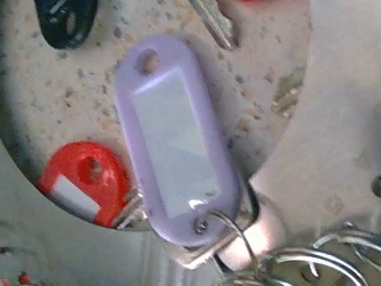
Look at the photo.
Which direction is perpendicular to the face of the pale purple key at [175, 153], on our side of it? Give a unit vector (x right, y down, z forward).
x=-0.50, y=-0.08, z=-0.86
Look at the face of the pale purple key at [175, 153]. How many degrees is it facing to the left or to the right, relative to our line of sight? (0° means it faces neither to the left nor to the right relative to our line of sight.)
to the left by 32 deg
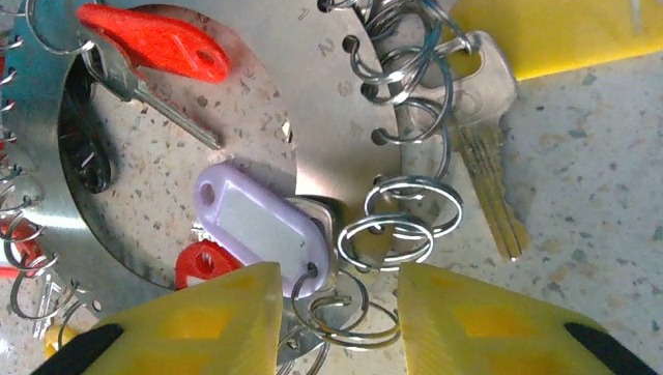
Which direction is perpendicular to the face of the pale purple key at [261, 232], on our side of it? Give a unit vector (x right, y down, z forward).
x=-0.40, y=0.21, z=-0.89
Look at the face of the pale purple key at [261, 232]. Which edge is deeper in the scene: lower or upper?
the lower edge
